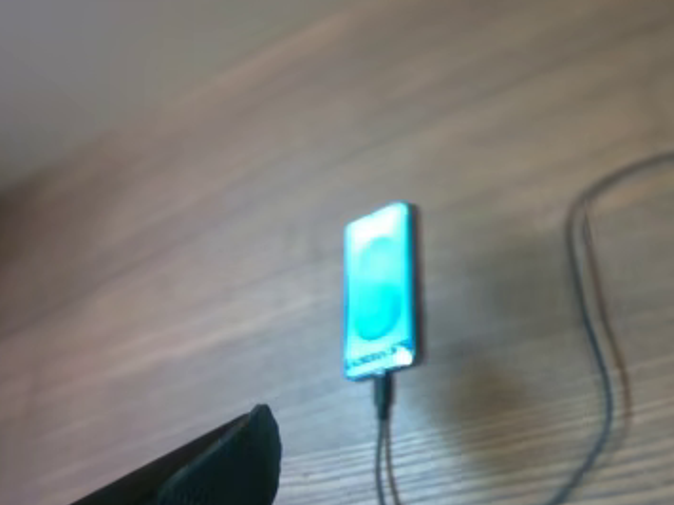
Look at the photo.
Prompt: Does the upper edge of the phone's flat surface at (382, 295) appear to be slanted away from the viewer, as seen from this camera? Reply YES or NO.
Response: YES

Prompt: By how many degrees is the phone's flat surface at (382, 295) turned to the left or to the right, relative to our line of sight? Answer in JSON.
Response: {"direction": "left", "degrees": 43}

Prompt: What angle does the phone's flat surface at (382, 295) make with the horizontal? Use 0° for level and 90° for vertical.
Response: 1 deg.

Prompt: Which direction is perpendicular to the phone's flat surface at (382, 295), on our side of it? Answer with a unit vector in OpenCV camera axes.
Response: (-0.69, -0.35, -0.63)

